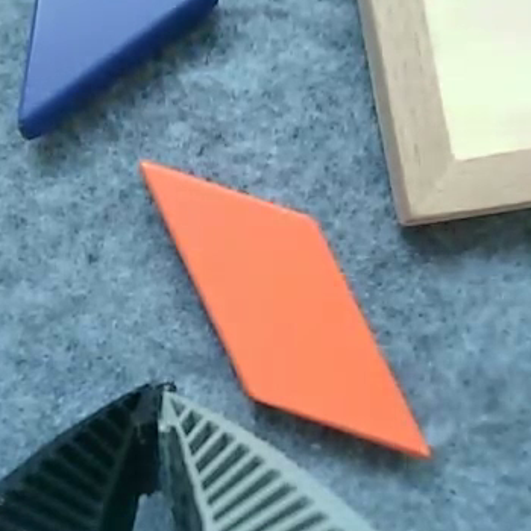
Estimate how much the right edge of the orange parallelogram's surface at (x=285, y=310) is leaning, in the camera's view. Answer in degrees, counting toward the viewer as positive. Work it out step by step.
Normal (right, down, forward): (0.07, -0.10, -0.99)
Result: -5
